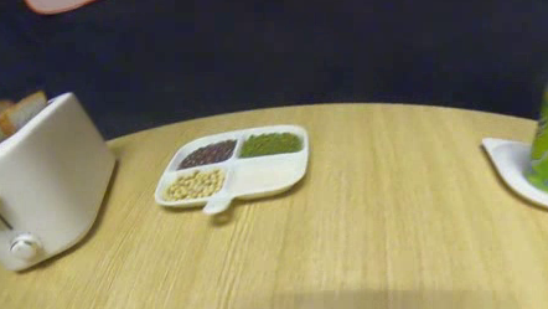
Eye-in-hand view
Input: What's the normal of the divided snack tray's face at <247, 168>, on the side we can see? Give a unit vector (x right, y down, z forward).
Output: [-0.20, -0.85, -0.48]
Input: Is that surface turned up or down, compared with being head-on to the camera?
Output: Up
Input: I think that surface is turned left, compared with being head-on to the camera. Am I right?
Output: Yes
